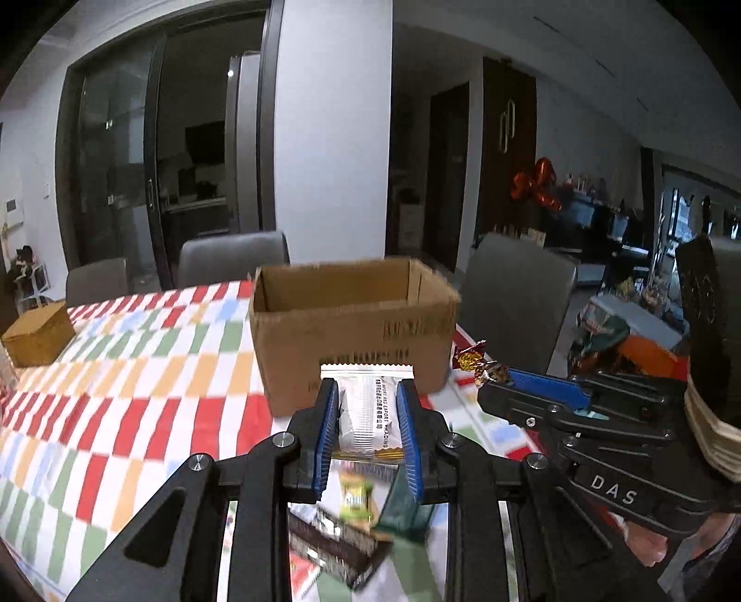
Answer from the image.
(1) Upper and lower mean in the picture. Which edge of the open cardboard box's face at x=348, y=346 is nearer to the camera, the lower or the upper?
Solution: upper
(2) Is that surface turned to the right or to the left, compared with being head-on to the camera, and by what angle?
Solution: right by 13 degrees
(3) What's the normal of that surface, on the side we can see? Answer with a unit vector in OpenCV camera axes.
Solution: [0.25, 0.45, -0.86]
